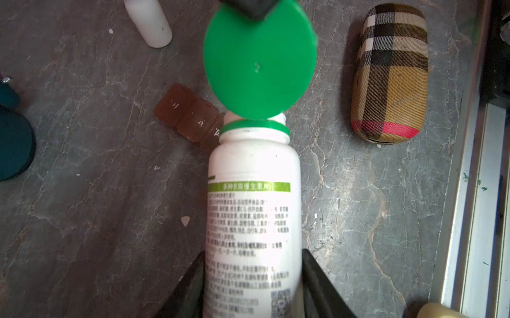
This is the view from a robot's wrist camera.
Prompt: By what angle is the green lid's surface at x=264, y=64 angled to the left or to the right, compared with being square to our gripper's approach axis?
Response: 3° to the left

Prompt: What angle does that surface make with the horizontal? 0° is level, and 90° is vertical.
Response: 53°

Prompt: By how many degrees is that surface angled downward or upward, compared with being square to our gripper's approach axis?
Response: 12° downward

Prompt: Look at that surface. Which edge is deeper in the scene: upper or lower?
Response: The lower edge

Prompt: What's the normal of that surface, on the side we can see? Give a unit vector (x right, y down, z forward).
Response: (-0.03, 0.63, -0.78)

